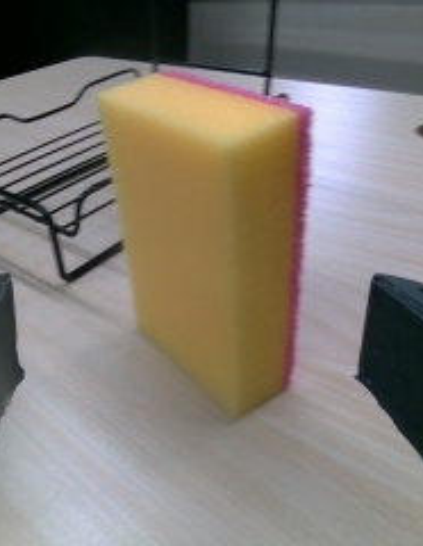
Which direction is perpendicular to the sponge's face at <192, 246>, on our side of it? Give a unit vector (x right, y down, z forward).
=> x=-0.77, y=0.41, z=-0.49
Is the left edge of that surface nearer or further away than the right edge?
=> further away
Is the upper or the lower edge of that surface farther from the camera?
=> the lower edge
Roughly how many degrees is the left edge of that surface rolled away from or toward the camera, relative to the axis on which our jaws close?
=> away from the camera by 56°
